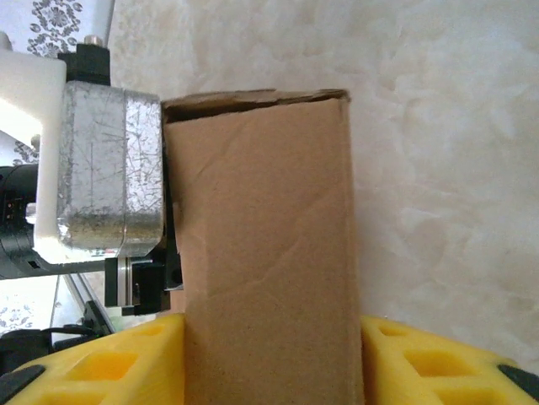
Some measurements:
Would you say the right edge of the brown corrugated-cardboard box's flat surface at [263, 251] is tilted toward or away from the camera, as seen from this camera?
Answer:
Toward the camera
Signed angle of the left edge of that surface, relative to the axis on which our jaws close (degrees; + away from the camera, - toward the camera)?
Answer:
9
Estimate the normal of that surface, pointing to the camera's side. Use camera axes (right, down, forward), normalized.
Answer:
x=-0.16, y=-0.06, z=-0.99
